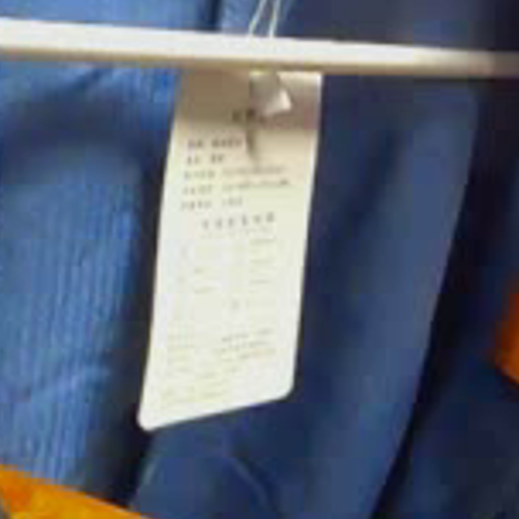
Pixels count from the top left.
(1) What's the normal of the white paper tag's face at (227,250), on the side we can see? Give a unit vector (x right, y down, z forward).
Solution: x=0.70, y=0.24, z=-0.67
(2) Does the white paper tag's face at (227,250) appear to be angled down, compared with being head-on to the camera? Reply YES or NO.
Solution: YES
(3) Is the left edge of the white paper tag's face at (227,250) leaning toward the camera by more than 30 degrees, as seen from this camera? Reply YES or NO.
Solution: YES
